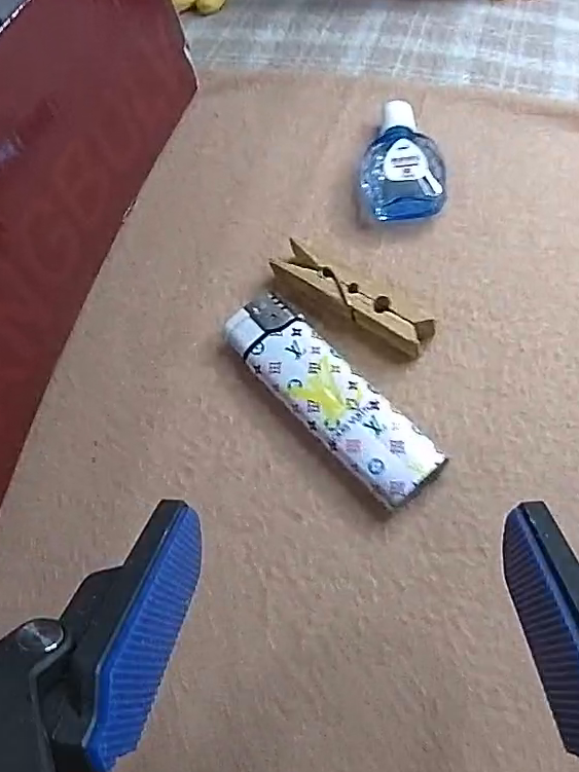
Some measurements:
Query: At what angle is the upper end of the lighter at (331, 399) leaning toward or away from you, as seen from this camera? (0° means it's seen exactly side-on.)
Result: away from me by 23 degrees
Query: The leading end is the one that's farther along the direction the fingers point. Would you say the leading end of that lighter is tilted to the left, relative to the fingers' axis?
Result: yes
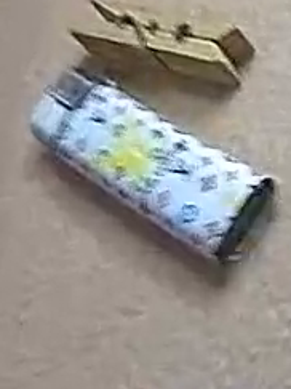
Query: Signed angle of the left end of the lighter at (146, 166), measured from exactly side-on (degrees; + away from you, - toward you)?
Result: 46
